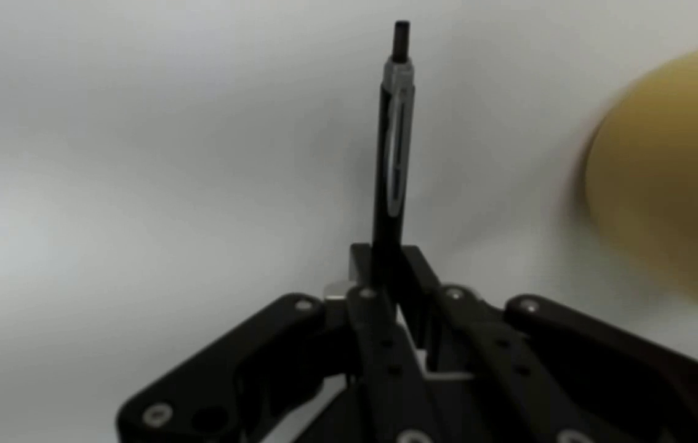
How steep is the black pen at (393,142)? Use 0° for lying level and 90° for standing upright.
2°.
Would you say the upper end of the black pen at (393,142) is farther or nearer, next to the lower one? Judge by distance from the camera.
Nearer.
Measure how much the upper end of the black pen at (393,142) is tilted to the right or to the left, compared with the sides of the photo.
4° right.
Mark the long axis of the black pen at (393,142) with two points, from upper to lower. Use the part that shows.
(401,21) and (386,252)
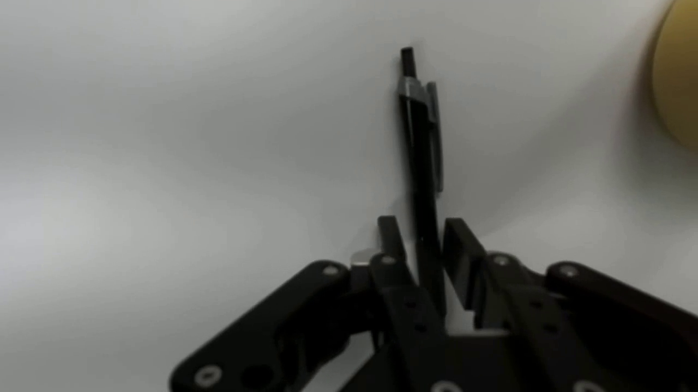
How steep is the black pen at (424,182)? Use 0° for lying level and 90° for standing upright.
1°.
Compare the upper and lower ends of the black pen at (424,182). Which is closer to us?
Upper.
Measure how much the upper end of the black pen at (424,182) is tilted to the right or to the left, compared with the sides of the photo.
4° left.
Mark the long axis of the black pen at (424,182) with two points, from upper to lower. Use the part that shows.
(415,46) and (433,316)
